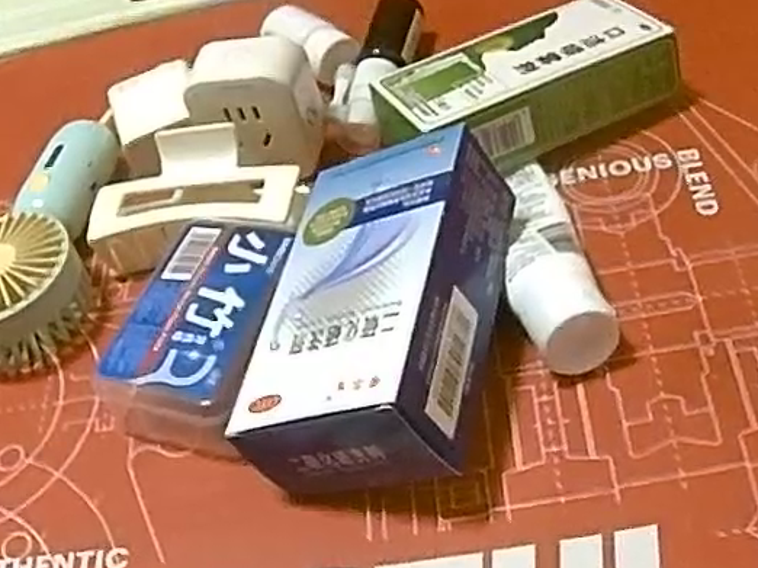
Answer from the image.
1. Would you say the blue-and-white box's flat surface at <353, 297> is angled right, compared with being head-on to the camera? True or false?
false
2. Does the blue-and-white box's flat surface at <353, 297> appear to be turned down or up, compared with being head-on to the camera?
up
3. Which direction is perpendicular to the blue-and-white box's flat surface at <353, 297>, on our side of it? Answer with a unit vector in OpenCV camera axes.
[-0.54, -0.62, -0.57]
